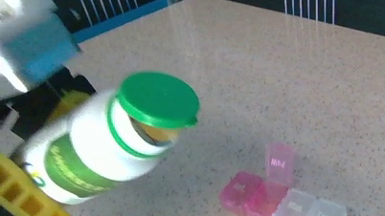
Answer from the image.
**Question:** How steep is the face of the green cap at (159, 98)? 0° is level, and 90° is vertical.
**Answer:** 32 degrees

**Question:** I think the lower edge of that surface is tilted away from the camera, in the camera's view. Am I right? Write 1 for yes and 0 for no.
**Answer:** 0

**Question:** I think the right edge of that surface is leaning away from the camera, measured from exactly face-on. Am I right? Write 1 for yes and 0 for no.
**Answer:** 1

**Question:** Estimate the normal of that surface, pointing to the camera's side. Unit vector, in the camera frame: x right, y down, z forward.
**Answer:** [0.32, -0.69, -0.65]

